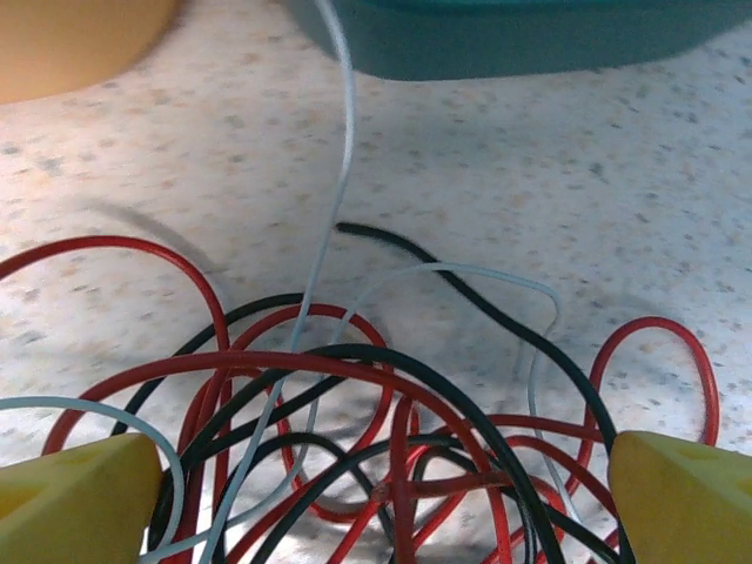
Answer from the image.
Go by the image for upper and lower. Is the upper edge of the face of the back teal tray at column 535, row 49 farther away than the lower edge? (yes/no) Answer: No
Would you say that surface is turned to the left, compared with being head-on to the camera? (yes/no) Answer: No
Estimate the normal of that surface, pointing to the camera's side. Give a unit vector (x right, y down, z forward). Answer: (0.08, 0.97, 0.22)
